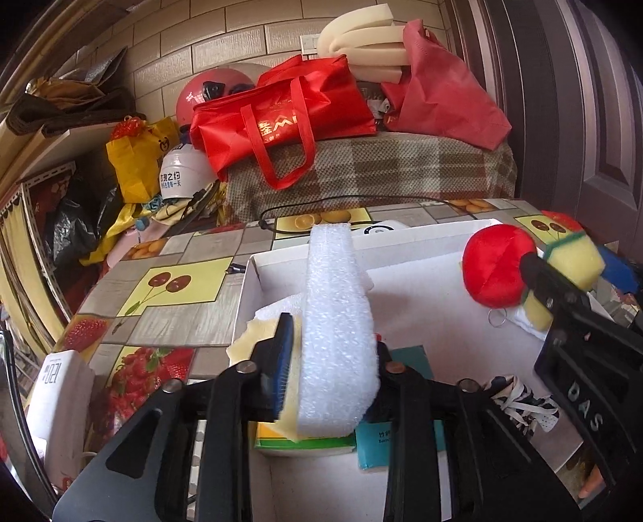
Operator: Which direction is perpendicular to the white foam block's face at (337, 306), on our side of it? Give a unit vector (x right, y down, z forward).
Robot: x=-0.06, y=-0.73, z=-0.69
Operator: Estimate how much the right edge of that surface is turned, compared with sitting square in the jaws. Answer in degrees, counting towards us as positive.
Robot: 5
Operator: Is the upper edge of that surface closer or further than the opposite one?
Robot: Further
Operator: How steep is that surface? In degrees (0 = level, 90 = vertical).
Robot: 12 degrees
